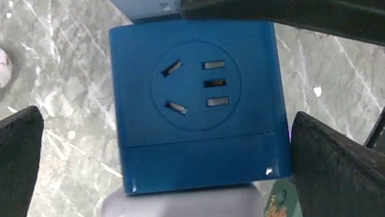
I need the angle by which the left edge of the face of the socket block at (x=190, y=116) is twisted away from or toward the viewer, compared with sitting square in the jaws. 5 deg away from the viewer
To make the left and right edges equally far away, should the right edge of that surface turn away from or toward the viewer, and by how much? turn it 4 deg away from the viewer
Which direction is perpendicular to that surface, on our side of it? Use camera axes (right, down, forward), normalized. [-0.06, -0.01, -1.00]
